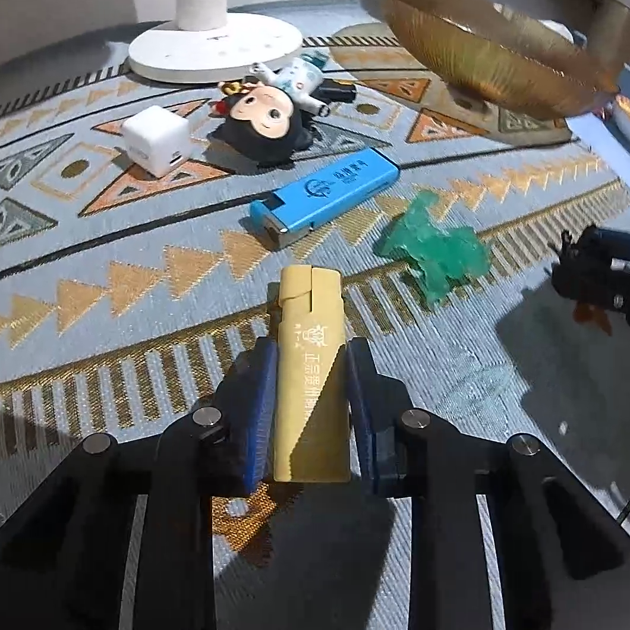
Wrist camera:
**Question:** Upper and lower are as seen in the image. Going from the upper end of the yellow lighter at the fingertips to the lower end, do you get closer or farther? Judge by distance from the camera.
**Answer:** closer

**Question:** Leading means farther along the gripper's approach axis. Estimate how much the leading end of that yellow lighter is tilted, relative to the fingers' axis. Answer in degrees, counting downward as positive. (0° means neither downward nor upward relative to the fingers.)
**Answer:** -41

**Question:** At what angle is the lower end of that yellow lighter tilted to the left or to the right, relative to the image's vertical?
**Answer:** to the left by 1 degree

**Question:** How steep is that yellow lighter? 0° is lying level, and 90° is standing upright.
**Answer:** 4 degrees

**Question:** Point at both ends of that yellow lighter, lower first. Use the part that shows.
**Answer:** (308, 484) and (313, 264)

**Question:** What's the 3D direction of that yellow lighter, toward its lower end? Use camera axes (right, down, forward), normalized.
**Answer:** x=-0.01, y=0.91, z=-0.41

